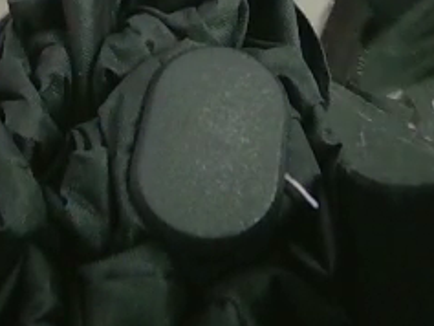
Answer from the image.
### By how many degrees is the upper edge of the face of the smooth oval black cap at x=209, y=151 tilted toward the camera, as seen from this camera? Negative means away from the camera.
-18

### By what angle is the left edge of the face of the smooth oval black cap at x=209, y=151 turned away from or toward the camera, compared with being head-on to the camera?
Toward by 4 degrees.

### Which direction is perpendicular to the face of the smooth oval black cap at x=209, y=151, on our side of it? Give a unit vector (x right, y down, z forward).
[0.07, -0.30, -0.95]

